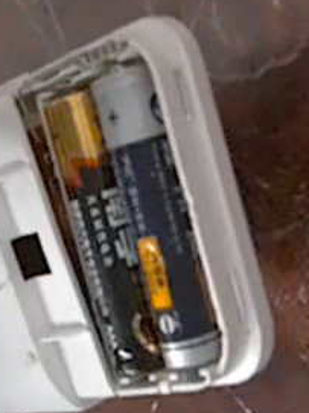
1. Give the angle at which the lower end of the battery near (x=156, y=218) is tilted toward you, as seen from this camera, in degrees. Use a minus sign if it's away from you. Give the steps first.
Ends: lower (x=193, y=371); upper (x=118, y=65)
Axis, upper to lower (right, down, forward): [0.25, 0.96, 0.07]
Result: -5
